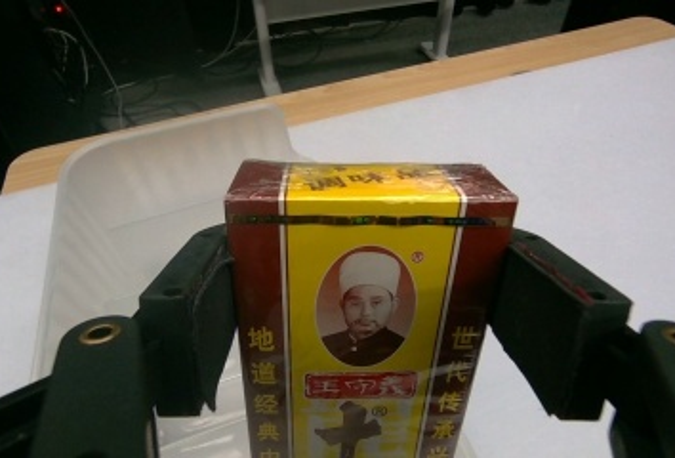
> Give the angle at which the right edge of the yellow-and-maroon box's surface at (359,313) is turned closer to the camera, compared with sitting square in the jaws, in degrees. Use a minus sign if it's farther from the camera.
-1
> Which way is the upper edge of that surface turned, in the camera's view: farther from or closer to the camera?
closer to the camera
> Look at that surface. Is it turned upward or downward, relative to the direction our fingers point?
downward
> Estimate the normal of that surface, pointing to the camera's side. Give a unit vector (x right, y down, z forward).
(0.05, 0.43, -0.90)
